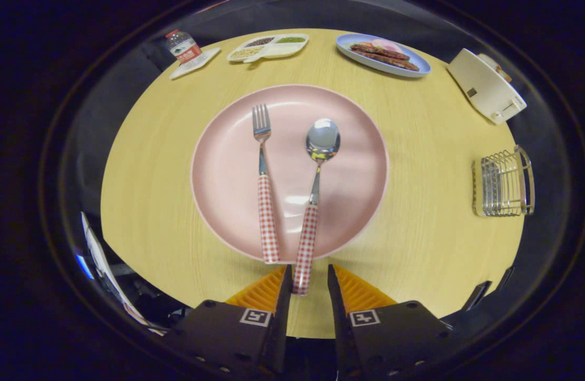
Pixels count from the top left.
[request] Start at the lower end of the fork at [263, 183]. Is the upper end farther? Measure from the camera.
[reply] yes
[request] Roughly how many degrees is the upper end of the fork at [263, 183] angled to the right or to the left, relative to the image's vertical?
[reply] 4° to the left
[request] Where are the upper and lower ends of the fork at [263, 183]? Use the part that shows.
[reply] [262, 104] and [274, 263]
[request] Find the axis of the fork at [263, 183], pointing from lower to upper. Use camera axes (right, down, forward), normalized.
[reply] [-0.13, -0.92, 0.38]
